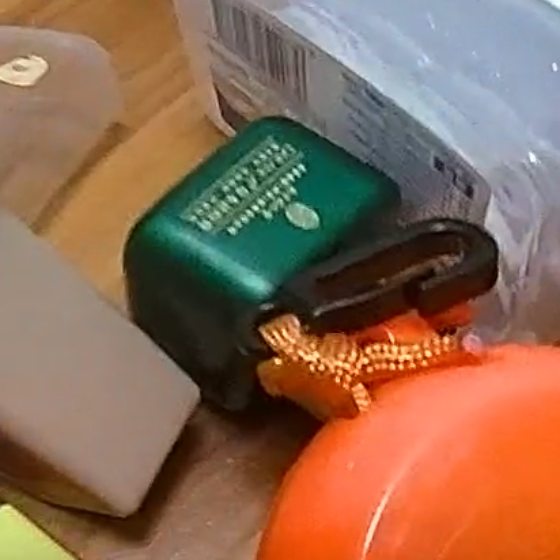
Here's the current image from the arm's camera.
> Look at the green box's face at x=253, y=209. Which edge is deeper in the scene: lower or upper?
the upper edge
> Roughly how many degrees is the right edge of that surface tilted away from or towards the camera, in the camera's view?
3° towards the camera
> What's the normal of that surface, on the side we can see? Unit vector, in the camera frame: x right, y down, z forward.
[-0.02, -0.54, -0.84]
